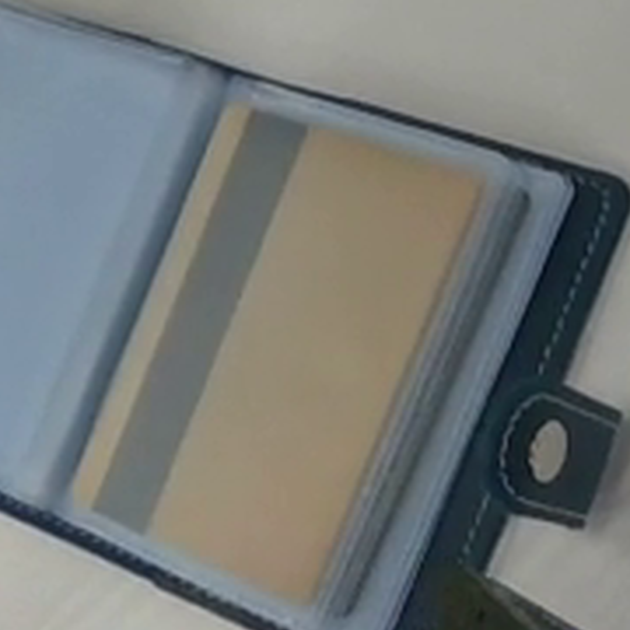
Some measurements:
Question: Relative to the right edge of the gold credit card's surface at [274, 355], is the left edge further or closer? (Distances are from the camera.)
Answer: Further

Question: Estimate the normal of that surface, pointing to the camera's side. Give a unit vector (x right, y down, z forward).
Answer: (-0.28, -0.20, -0.94)

